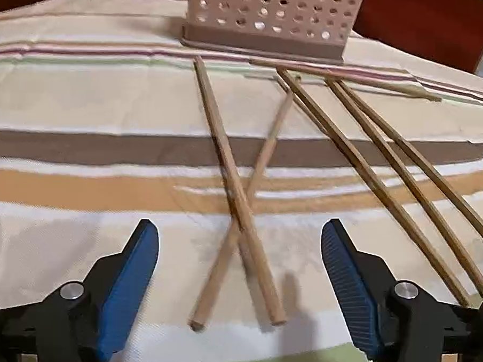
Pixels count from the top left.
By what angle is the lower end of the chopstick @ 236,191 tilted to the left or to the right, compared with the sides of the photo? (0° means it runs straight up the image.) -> Right by 17°.
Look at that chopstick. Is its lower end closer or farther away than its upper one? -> Closer.
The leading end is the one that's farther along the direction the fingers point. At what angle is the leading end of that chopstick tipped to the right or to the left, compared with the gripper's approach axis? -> Left by 15°.
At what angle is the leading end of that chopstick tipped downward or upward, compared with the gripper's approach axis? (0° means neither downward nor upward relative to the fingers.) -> Up by 26°.
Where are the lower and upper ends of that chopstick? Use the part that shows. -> 279,324 and 196,56
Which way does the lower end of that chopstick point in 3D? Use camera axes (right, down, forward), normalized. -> [0.24, 0.72, -0.65]
